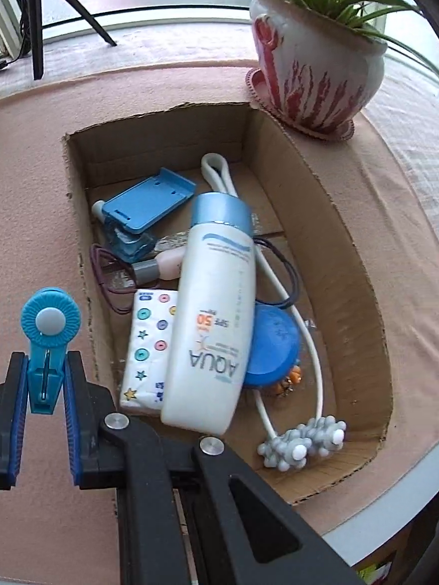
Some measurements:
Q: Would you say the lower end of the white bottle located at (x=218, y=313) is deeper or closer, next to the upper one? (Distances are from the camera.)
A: Closer.
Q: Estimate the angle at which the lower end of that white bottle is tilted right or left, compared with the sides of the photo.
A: 6° left.
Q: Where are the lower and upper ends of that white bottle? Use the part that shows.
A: (x=196, y=431) and (x=222, y=192)
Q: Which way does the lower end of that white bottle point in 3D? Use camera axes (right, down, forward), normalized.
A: [-0.08, 0.89, -0.44]
